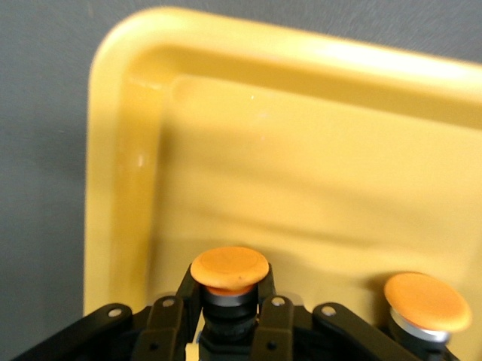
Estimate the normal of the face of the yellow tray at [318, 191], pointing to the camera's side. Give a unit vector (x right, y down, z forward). (-0.08, 0.26, -0.96)
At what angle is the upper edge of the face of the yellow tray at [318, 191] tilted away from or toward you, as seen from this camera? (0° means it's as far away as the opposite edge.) toward by 18°
